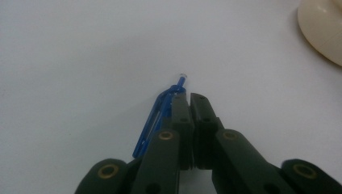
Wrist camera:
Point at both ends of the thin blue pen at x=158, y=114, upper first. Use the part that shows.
x=182, y=74 and x=133, y=157

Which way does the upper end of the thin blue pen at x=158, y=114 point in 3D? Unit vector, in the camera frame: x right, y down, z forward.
[0.47, -0.79, 0.39]

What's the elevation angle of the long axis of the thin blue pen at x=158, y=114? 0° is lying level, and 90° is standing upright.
2 degrees

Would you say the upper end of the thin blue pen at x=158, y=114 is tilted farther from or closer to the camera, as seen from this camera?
farther

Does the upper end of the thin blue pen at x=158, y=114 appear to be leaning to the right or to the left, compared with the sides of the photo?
right

